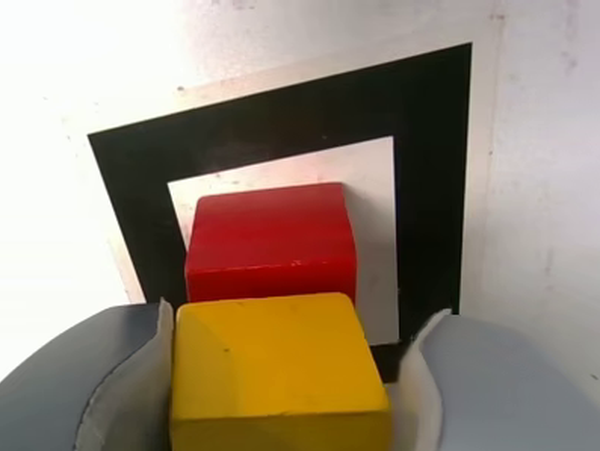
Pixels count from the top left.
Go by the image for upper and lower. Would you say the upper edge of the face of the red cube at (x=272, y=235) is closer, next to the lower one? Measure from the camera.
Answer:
no
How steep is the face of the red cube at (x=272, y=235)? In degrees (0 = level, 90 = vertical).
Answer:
89 deg
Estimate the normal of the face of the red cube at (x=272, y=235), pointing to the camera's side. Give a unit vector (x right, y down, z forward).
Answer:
[-0.07, -0.87, -0.49]
